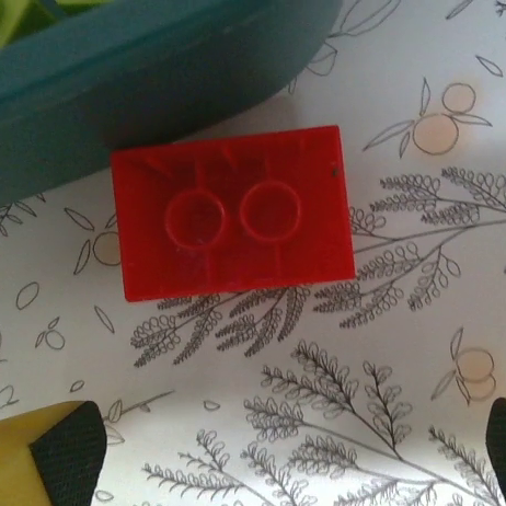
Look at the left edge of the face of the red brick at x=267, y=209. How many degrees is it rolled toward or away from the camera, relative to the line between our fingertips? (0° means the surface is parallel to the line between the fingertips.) 3 degrees away
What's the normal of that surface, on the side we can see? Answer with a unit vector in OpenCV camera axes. (-0.14, 0.00, -0.99)
